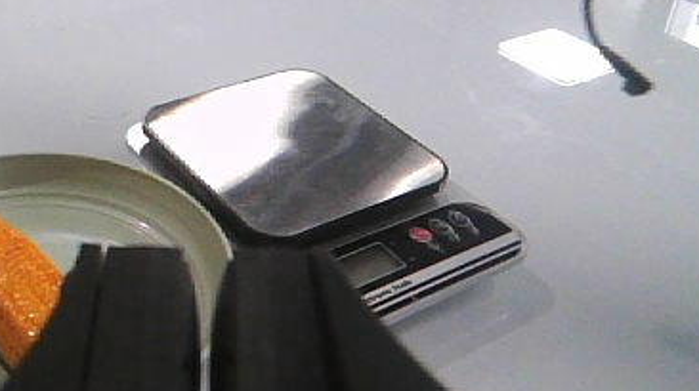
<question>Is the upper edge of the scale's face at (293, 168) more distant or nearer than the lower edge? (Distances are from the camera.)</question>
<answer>More distant</answer>
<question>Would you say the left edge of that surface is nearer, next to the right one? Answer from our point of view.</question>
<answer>Yes</answer>
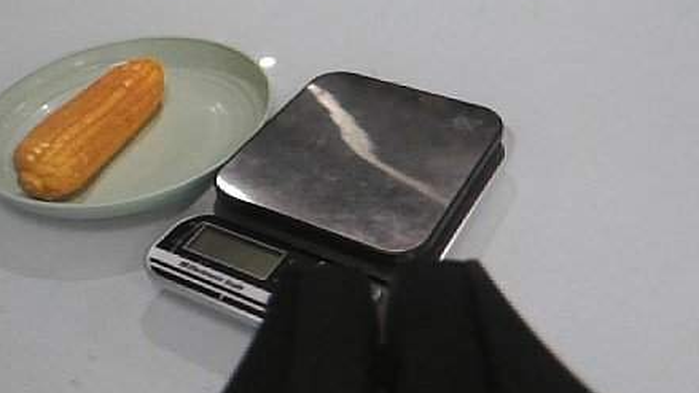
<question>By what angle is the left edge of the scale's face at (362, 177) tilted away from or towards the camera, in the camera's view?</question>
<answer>Away by 4 deg</answer>
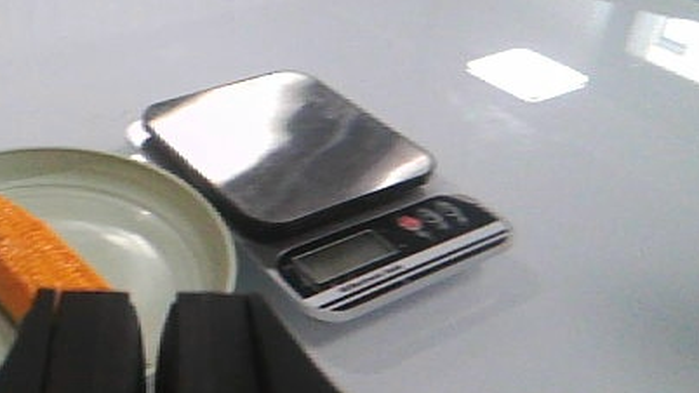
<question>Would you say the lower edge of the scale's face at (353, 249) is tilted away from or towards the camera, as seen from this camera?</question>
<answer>Towards</answer>
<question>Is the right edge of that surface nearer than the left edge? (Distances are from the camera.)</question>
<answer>No</answer>
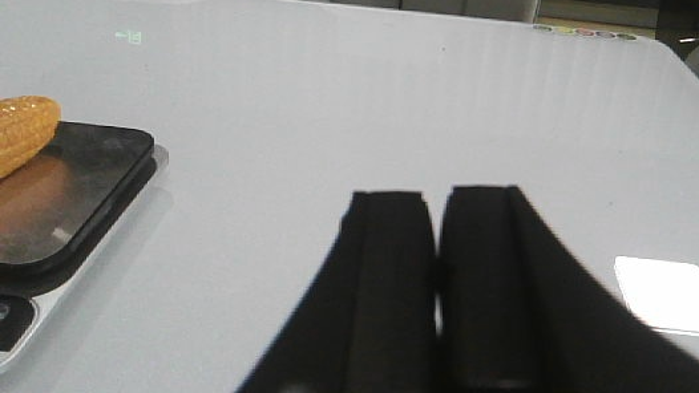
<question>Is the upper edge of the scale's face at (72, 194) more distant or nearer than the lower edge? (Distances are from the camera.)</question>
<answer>More distant</answer>
